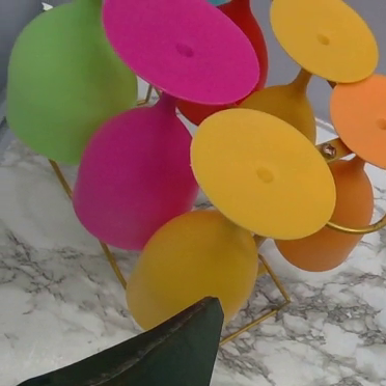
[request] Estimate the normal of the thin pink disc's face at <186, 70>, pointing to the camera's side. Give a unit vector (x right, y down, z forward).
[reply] [0.19, -0.49, -0.85]
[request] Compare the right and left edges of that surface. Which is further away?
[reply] the right edge
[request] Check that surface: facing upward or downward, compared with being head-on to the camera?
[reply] upward
